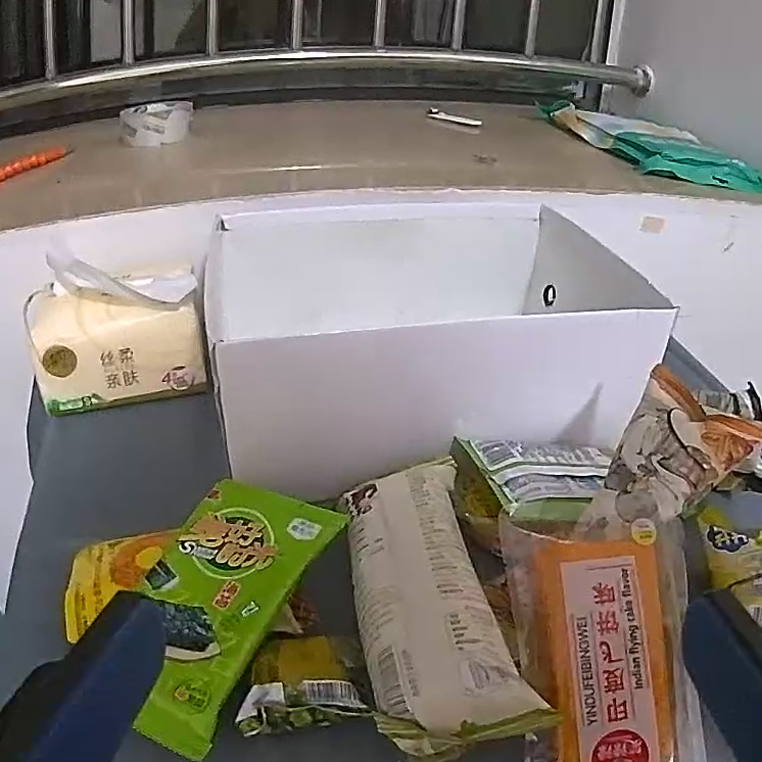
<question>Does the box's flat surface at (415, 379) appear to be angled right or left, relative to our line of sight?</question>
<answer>Right.</answer>
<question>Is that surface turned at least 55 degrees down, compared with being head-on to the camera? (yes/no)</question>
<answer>No.</answer>
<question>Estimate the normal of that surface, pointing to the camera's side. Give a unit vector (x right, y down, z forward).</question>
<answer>[0.22, 0.55, -0.81]</answer>
